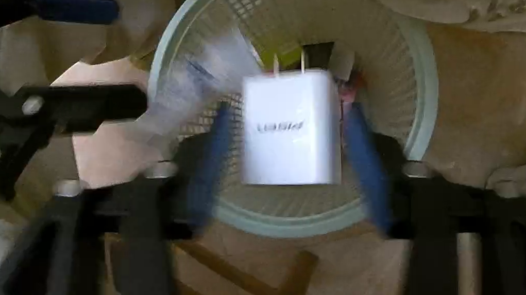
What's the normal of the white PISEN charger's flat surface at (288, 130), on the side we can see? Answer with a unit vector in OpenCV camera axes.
[0.04, -0.05, -1.00]
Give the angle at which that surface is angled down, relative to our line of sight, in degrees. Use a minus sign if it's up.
-6
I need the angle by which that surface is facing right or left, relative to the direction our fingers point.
9 deg right
